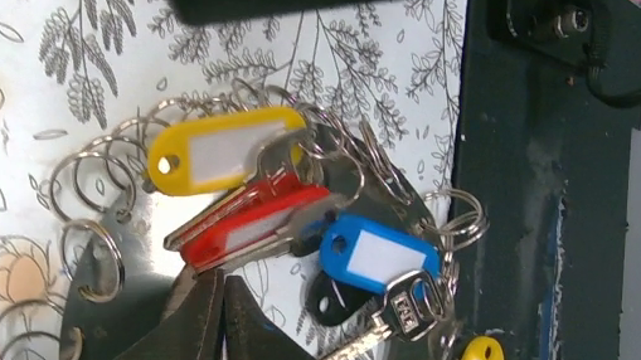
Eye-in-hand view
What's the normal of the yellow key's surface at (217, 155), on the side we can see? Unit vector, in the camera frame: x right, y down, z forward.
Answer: [0.54, 0.33, -0.77]
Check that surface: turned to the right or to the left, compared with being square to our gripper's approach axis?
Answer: Right
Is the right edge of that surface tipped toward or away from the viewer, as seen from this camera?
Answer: Away
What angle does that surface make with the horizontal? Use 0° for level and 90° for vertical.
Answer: 25°
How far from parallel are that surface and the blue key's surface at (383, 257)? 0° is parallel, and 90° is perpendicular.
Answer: 16°
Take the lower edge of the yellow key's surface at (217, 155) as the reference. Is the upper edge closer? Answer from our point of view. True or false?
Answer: True
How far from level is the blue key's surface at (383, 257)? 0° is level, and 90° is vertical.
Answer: 10°
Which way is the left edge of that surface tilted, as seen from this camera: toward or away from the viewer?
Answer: Toward
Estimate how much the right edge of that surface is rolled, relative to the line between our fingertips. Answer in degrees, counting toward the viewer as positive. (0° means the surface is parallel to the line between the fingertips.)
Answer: -23
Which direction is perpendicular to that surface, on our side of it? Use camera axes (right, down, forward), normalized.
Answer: [0.55, 0.07, -0.83]
